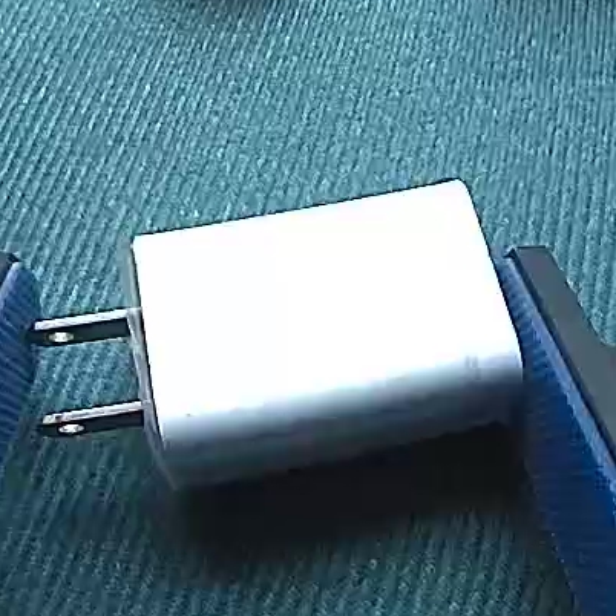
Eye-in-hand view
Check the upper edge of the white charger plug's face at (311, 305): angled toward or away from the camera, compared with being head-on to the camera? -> Away
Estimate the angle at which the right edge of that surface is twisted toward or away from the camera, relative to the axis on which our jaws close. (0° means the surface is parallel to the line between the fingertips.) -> Toward by 2 degrees
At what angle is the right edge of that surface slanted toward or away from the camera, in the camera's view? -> Away by 1 degree
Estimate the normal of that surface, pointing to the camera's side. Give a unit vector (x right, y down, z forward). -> (0.01, -0.39, -0.92)
